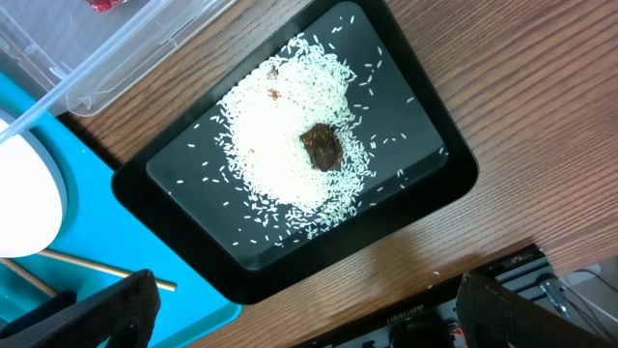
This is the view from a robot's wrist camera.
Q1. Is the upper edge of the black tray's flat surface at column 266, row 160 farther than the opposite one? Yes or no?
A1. no

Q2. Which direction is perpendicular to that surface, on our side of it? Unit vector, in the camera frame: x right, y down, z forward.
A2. [-0.06, 0.44, -0.89]

